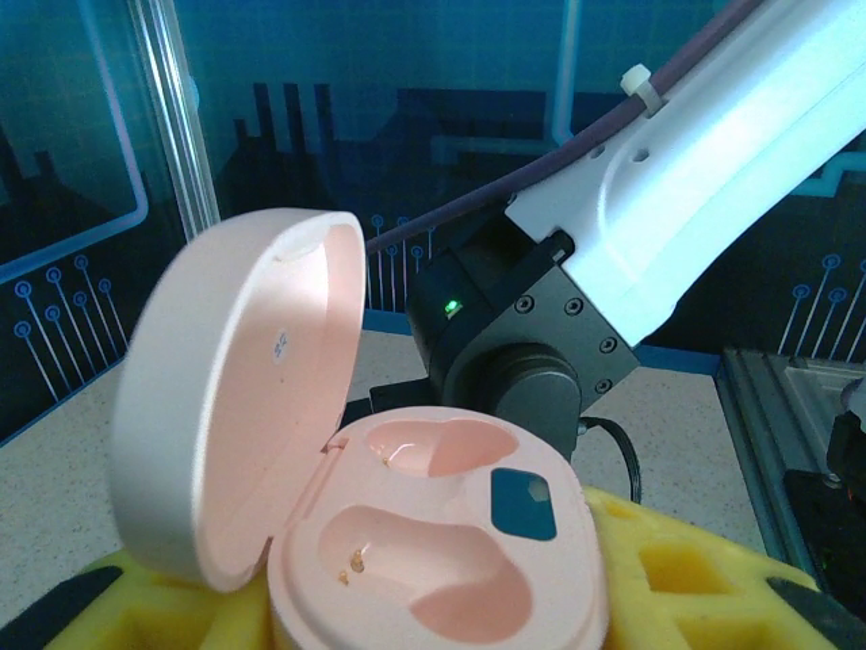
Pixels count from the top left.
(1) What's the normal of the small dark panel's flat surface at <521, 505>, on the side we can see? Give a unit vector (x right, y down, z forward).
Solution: x=0.15, y=-0.94, z=-0.30
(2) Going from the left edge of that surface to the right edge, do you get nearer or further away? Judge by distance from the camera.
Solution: further away
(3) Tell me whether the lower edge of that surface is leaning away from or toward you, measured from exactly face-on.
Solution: toward
